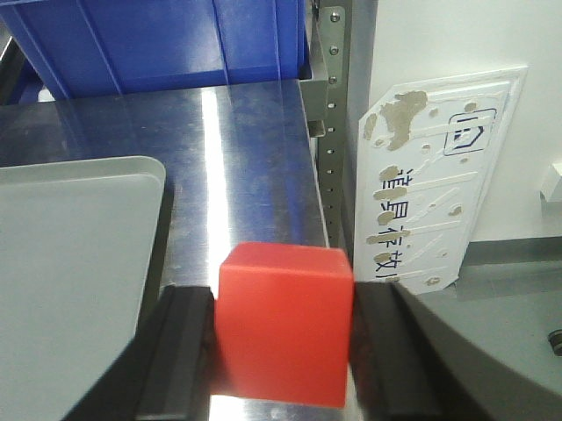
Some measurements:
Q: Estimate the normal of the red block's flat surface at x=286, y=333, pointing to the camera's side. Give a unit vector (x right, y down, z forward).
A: (-0.07, 0.15, -0.99)
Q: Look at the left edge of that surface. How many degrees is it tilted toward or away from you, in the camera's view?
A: away from me by 4°
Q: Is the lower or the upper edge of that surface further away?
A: the lower edge
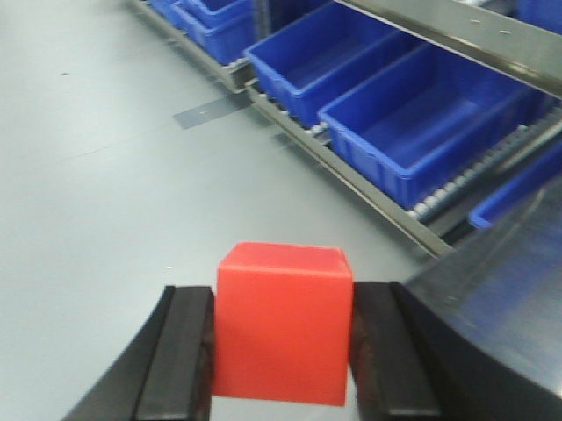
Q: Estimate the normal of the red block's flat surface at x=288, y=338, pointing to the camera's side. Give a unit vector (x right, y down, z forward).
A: (0.03, 0.29, -0.96)
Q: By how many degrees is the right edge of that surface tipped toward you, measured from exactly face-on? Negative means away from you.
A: -3
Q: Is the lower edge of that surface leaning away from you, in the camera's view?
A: yes
